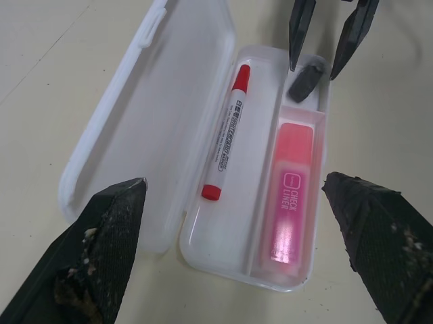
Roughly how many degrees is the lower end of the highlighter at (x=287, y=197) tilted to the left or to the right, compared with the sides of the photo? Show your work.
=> Ends: lower (x=277, y=274); upper (x=296, y=123)
Result: Left by 7 degrees
